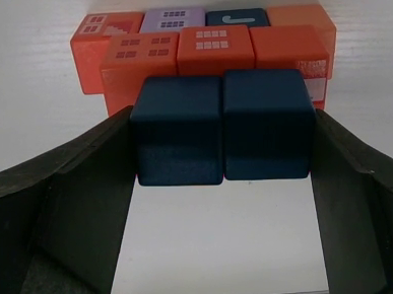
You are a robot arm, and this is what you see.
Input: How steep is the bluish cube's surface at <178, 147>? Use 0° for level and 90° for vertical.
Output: 7 degrees
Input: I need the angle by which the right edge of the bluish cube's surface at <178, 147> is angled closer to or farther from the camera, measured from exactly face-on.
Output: 6 degrees closer to the camera
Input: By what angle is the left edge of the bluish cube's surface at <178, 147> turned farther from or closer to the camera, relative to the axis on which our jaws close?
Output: 3 degrees closer to the camera
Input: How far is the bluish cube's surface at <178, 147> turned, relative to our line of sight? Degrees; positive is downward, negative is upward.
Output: 35
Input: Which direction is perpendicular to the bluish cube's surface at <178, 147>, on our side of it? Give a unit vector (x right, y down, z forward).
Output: [-0.05, 0.57, -0.82]
